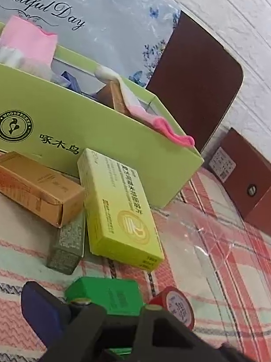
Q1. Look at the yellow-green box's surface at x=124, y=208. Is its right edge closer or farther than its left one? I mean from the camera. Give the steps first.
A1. Normal (right, down, forward): [0.58, -0.70, -0.41]
Result: farther

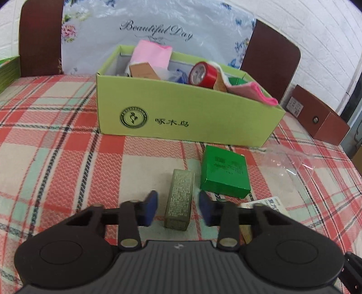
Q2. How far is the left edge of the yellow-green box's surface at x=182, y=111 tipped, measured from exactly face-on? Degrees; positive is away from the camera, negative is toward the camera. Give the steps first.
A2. Normal (right, down, forward): [0.15, 0.73, -0.67]
Result: -11

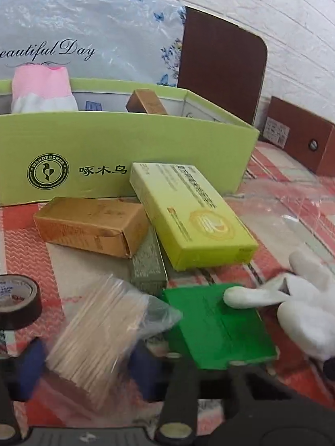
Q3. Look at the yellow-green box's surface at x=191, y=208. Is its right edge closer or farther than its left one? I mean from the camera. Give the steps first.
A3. Normal (right, down, forward): [0.24, -0.79, -0.57]
Result: farther

